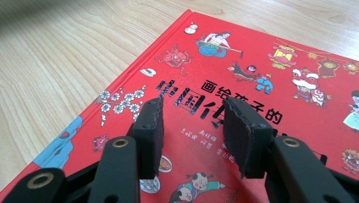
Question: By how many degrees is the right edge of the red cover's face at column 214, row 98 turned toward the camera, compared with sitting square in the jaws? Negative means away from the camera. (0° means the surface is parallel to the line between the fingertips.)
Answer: 5

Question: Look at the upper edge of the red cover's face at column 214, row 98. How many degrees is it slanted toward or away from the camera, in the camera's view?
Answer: away by 33 deg

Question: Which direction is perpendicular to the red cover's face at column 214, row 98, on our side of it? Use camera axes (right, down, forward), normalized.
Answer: [-0.08, -0.53, -0.84]

